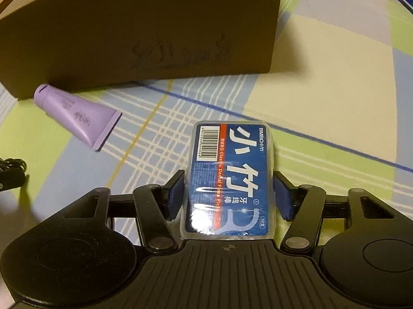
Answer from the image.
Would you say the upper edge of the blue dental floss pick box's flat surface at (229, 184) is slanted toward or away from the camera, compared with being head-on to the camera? away
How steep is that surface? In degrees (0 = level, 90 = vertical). 2 degrees
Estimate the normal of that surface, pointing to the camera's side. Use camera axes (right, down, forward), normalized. x=-0.14, y=-0.42, z=-0.90
